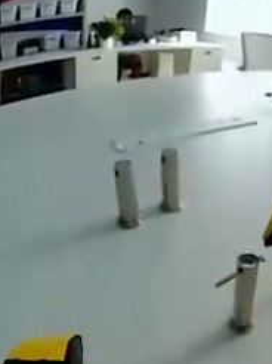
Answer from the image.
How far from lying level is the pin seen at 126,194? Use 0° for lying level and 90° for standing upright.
88 degrees
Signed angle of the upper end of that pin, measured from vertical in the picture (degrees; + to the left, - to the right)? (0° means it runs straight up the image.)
7
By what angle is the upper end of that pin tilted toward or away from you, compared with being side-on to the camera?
29 degrees toward
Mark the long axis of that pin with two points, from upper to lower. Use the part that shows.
122,160 and 131,228
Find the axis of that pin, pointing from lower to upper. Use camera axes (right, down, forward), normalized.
[-0.10, -0.89, -0.44]
